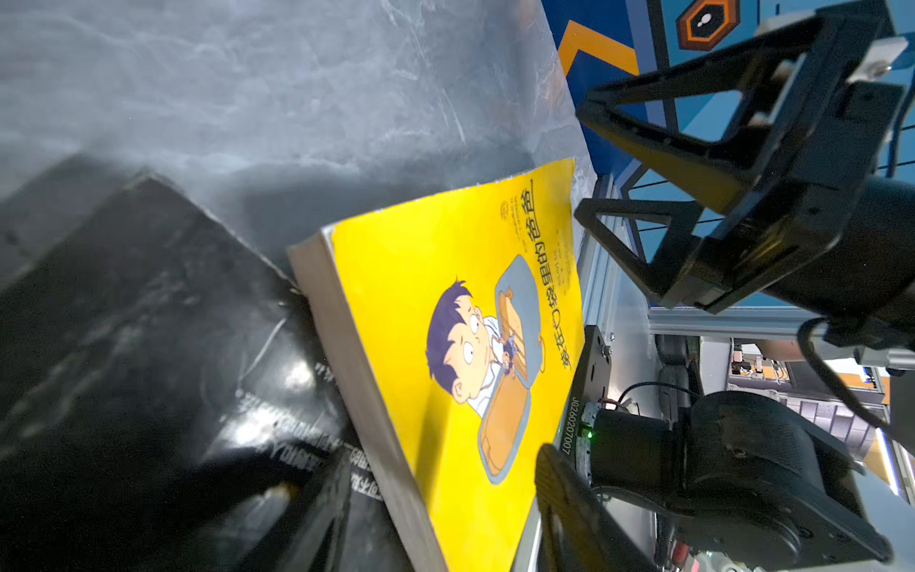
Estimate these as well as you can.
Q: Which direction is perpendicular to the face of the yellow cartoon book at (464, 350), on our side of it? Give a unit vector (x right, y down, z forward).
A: (0.82, -0.07, -0.57)
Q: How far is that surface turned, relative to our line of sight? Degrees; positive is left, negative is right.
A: -56
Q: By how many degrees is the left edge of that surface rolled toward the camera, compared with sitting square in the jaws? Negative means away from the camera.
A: 52
